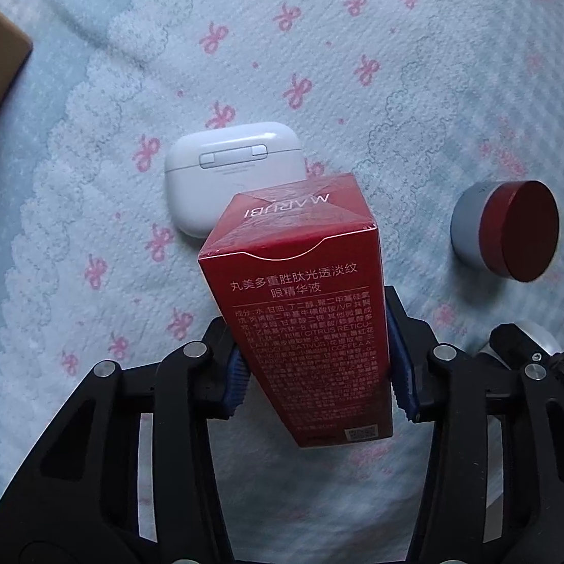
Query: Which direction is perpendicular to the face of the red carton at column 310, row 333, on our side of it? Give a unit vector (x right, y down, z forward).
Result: (-0.07, 0.55, -0.83)
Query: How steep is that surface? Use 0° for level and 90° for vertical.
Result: 21 degrees.
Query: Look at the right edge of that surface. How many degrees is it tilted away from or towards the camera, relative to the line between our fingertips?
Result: 2 degrees away from the camera.
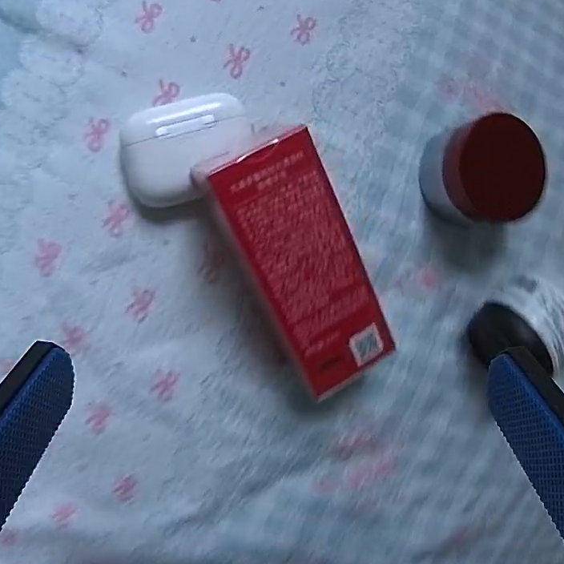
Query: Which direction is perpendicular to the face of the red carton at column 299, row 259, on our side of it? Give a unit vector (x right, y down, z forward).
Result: (0.30, 0.26, -0.92)
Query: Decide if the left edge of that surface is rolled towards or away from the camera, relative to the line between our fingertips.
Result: Towards the camera.
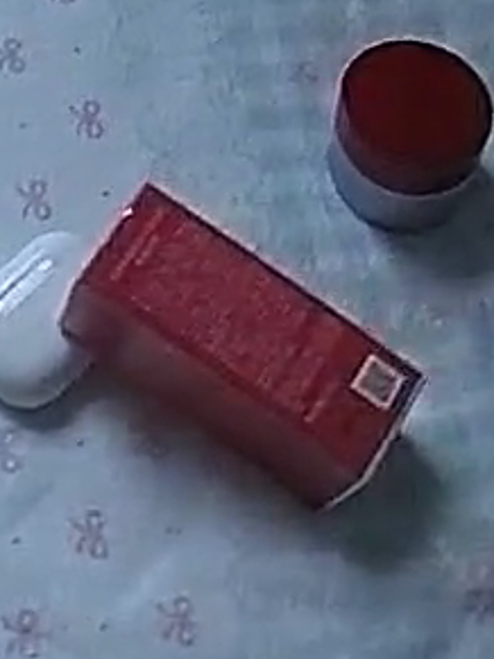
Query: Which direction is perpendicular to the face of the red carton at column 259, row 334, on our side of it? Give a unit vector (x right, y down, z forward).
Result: (0.25, -0.34, -0.90)
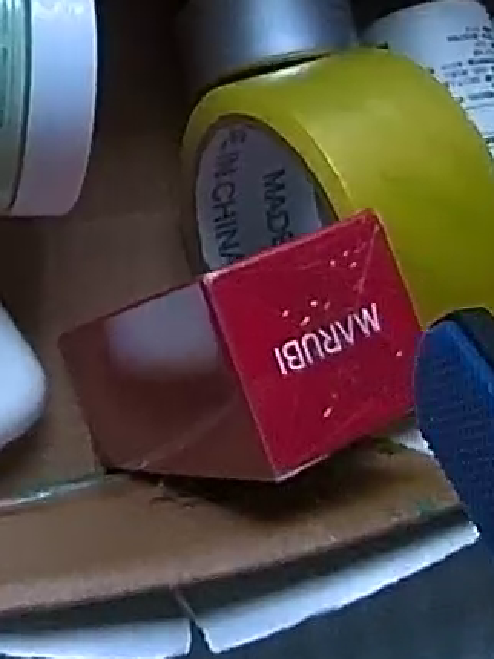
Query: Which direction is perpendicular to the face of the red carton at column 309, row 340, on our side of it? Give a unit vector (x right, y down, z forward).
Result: (0.43, -0.08, -0.90)
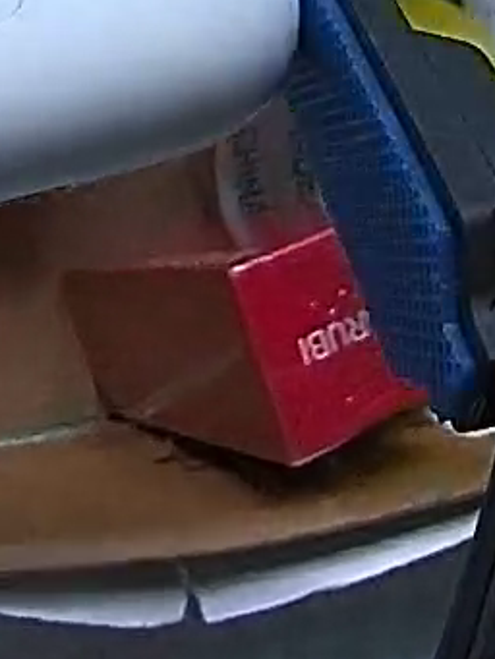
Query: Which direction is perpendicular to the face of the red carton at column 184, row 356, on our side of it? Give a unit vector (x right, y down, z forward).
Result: (-0.85, 0.37, -0.38)
